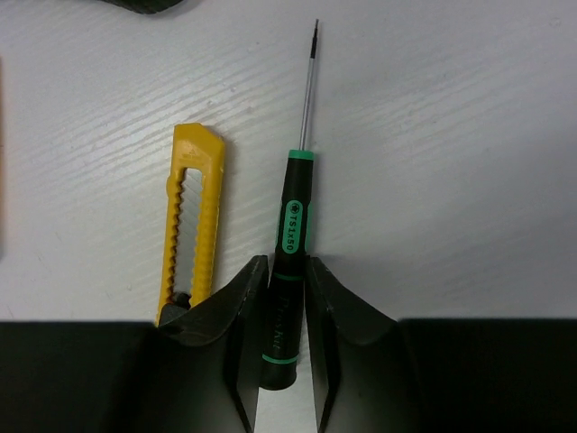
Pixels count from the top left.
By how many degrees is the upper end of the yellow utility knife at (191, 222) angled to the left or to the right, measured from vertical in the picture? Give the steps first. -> Ends: upper (200, 124); lower (182, 322)
Result: to the right by 5°
